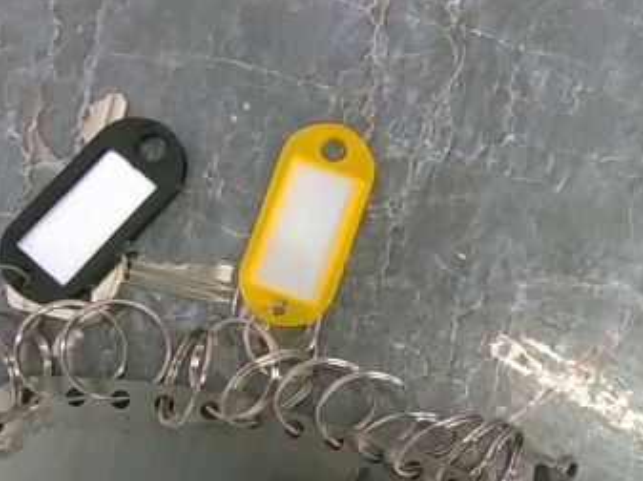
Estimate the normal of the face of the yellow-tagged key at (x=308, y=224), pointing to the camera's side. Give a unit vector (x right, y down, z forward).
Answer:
[-0.06, -0.26, -0.96]
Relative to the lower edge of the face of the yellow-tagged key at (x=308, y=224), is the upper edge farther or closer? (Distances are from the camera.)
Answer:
Farther.
